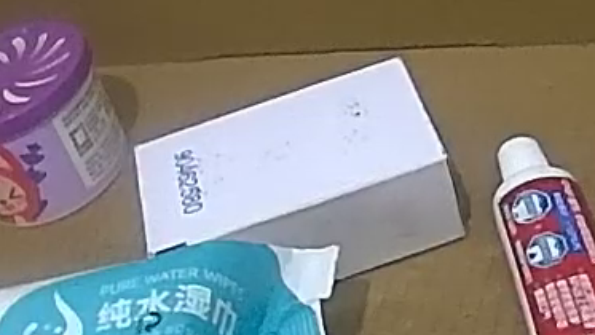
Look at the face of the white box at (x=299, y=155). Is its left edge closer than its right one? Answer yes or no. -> No.
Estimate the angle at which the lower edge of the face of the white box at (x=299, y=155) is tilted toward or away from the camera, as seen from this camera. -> 49 deg toward.
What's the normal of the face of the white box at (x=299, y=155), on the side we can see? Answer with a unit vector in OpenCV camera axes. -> (-0.26, -0.72, -0.64)
